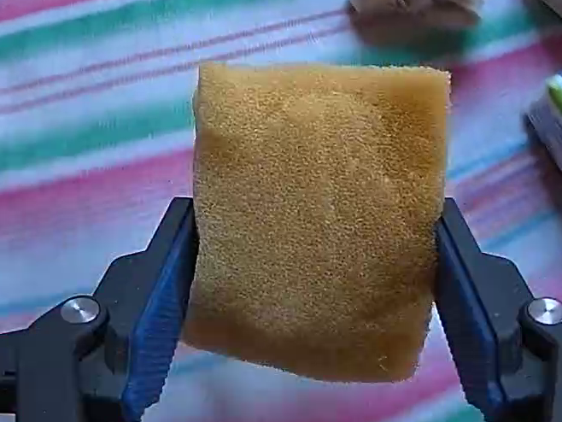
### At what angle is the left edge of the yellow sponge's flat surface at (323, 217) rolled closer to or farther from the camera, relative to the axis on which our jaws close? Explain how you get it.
Normal (right, down, forward): (0.02, -0.04, -1.00)
Line between the fingertips: (1.00, 0.01, -0.04)
Result: closer to the camera by 3 deg

